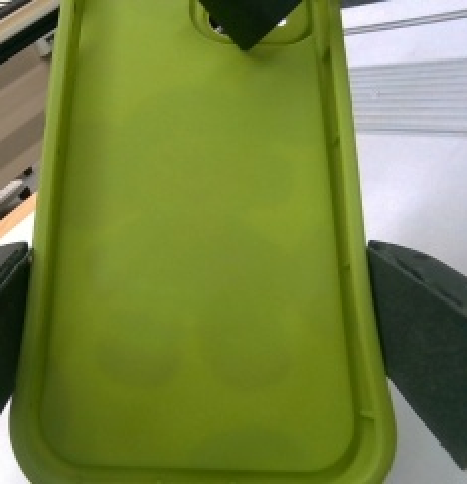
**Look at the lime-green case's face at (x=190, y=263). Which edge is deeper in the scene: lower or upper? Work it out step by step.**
Normal (right, down, forward): [0.16, -0.29, -0.94]
Result: The upper edge

